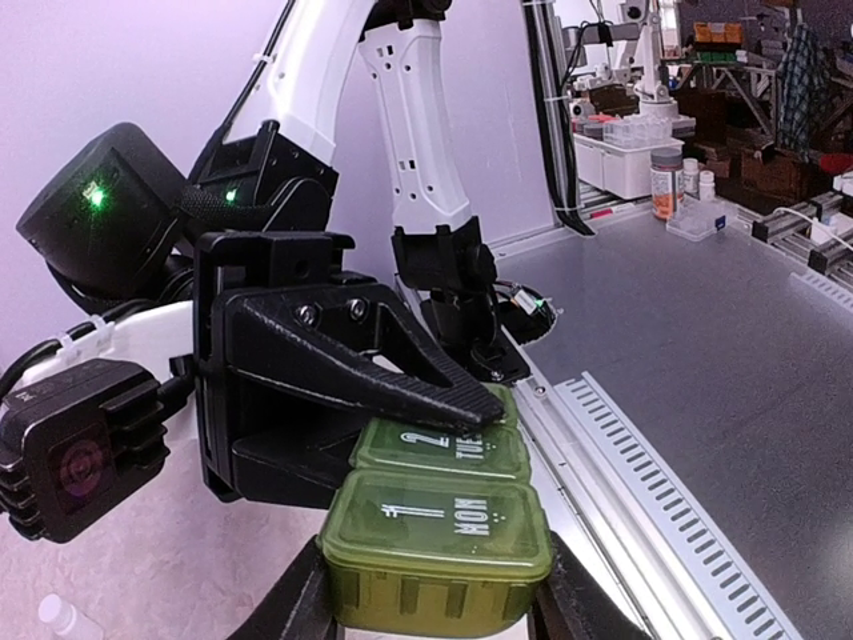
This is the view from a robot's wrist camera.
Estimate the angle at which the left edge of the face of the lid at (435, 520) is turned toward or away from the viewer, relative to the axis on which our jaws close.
6° toward.
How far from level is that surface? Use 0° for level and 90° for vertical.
24°.
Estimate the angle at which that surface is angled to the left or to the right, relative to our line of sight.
8° right.
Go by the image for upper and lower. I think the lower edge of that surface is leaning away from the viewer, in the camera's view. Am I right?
No.
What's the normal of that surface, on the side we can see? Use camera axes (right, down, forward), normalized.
(0.08, -0.95, -0.29)
